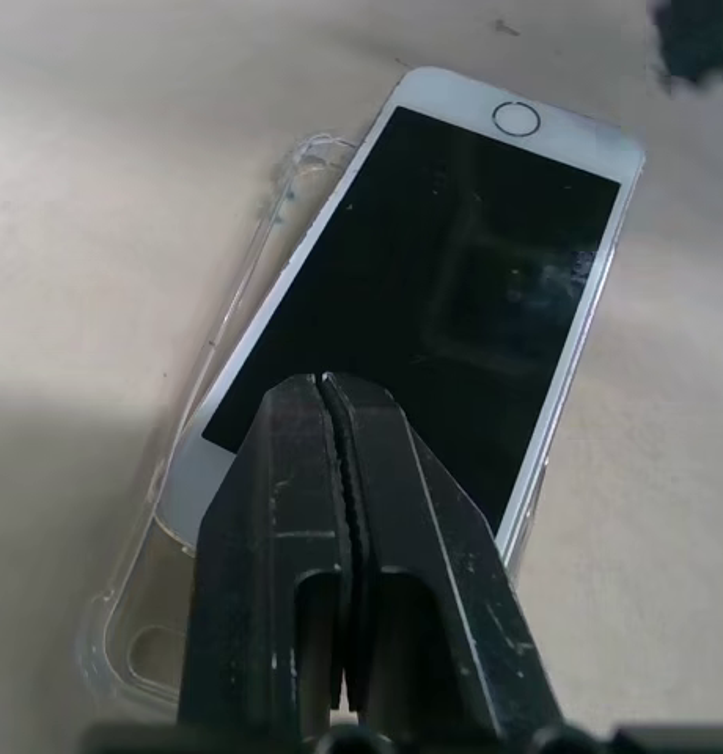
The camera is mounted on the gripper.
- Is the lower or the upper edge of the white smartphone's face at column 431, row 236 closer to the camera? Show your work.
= Normal (right, down, forward): [0.24, -0.35, -0.90]
Result: Lower.
